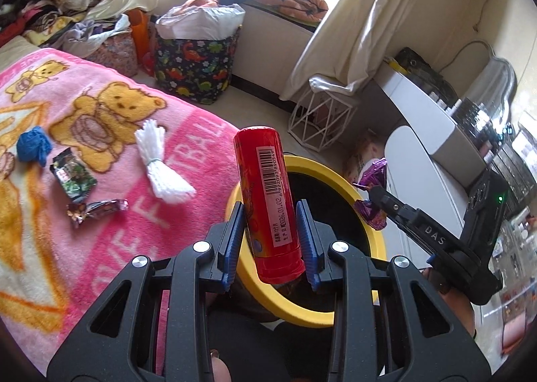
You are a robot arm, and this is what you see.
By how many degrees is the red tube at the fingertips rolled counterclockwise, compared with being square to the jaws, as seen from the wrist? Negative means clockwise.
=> 12
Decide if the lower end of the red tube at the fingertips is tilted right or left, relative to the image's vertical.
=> Right.
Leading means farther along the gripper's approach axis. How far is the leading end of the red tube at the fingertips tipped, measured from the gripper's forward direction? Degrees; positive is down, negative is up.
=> -67
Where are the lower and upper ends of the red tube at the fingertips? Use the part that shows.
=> x=284, y=284 and x=252, y=126
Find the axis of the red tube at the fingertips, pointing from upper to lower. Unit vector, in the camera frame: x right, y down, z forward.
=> (0.20, 0.98, 0.02)
